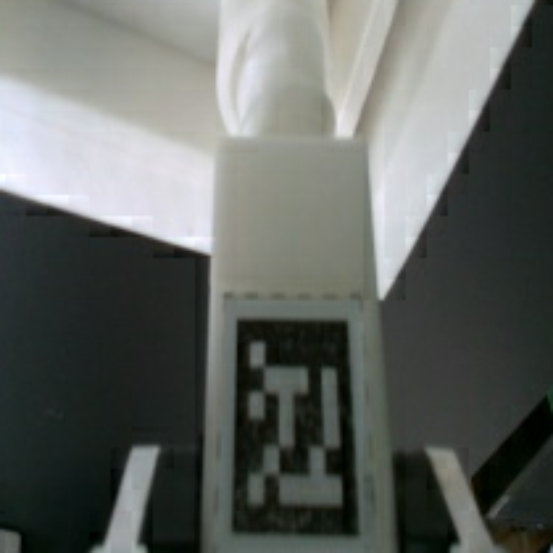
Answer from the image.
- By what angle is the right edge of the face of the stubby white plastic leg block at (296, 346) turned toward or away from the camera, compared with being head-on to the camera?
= 5° away
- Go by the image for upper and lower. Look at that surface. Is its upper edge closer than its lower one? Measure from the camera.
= no
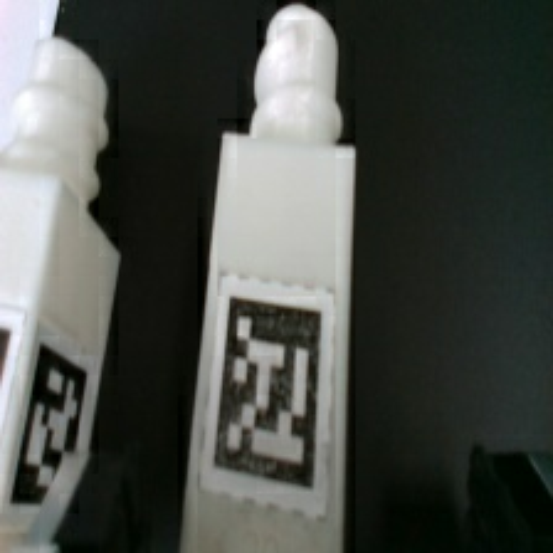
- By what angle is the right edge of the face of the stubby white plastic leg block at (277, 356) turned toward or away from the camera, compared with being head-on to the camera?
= 7° toward
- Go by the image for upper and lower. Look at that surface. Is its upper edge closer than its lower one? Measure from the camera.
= no
